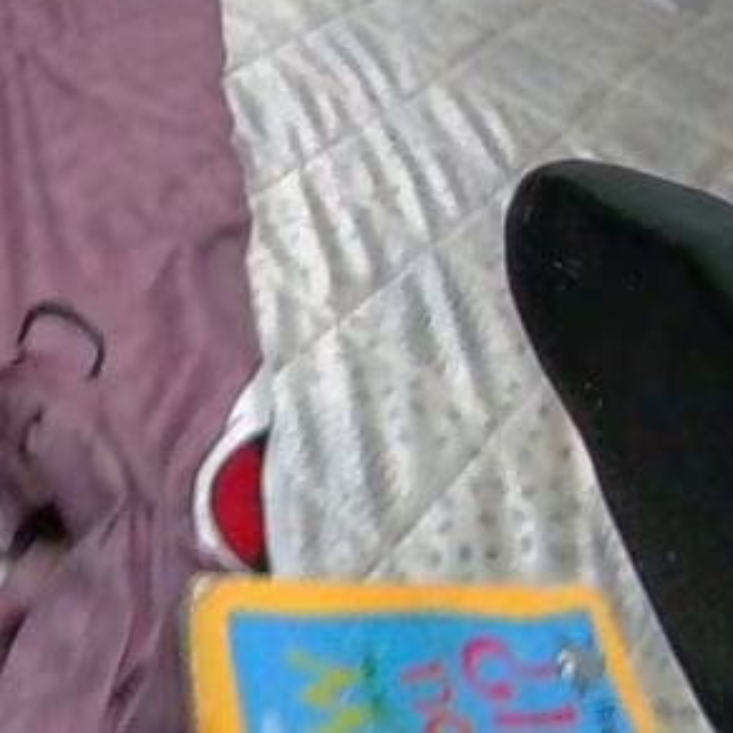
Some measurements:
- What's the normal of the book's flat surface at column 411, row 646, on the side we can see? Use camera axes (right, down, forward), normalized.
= x=0.35, y=-0.60, z=-0.72
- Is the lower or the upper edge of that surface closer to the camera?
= lower
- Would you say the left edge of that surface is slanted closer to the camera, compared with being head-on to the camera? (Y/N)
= Y
